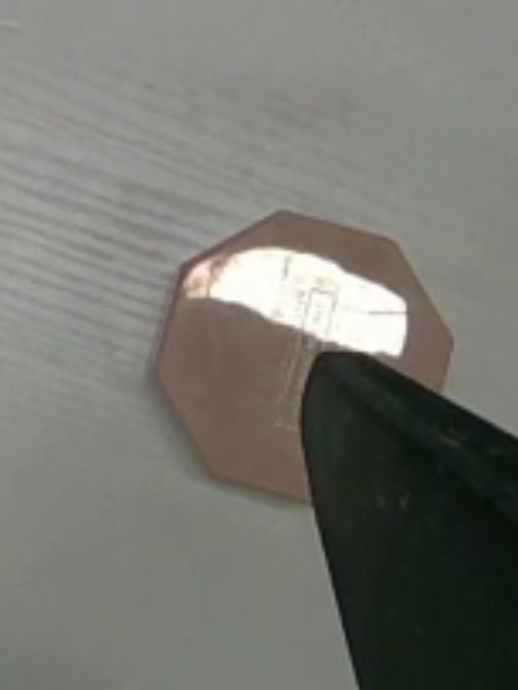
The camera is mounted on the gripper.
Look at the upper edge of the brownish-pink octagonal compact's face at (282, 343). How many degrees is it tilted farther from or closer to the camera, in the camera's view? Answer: 2 degrees farther
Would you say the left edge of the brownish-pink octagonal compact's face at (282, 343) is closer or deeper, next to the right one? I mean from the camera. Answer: closer
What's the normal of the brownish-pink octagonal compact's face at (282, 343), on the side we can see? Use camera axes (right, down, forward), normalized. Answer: x=0.13, y=-0.04, z=-0.99
